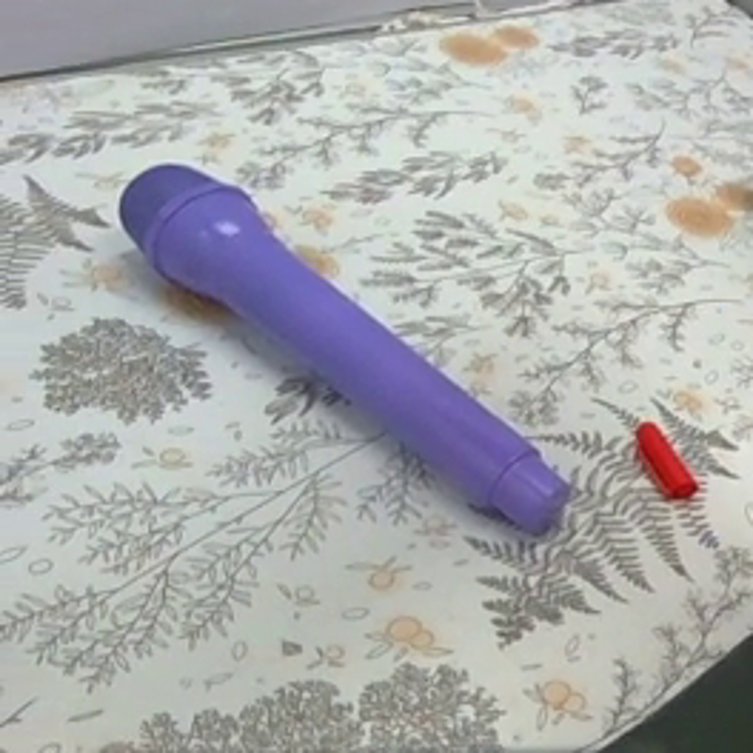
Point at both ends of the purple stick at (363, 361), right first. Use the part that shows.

(559, 518) and (136, 178)

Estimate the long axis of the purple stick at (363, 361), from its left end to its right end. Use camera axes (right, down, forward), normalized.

x=0.66, y=0.57, z=-0.48

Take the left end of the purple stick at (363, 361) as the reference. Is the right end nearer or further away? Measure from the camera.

Nearer.

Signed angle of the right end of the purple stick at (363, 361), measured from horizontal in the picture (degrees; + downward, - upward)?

39

